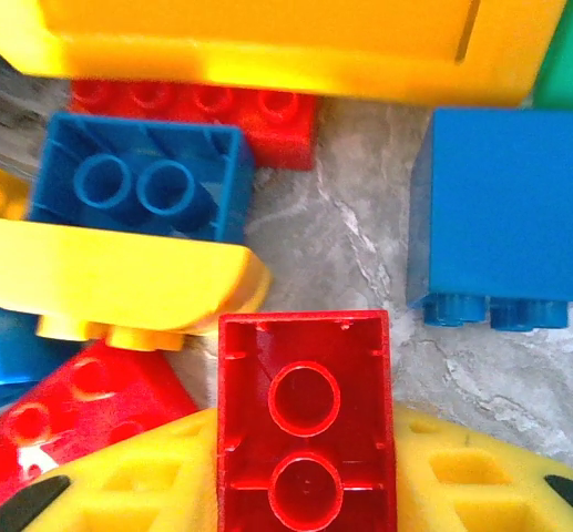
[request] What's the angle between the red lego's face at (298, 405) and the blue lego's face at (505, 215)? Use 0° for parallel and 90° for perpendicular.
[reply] 1°.
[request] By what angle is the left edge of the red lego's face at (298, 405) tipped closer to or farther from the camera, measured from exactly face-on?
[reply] 7° farther from the camera.
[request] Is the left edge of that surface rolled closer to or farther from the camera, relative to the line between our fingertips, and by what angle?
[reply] 6° farther from the camera.
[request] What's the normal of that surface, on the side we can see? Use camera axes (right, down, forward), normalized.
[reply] x=-0.14, y=-0.19, z=-0.97
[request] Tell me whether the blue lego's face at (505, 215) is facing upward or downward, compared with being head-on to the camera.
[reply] Upward.
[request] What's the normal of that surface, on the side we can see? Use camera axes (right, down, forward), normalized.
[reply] x=-0.12, y=-0.18, z=-0.98
